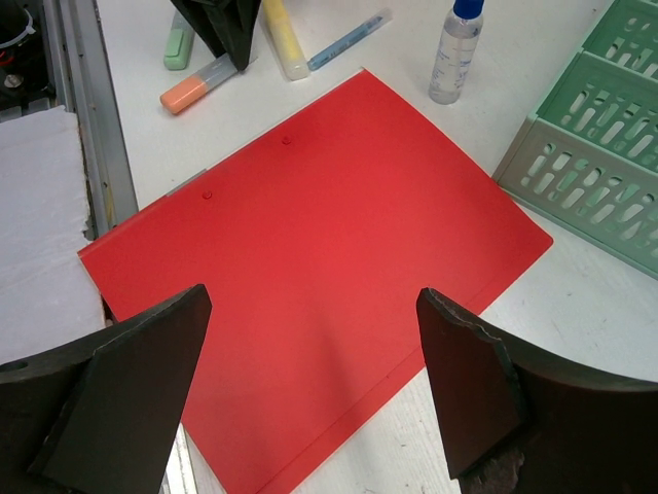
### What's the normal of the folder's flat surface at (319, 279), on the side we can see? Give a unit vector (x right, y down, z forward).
x=0.00, y=-0.38, z=-0.92

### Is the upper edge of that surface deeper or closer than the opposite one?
deeper

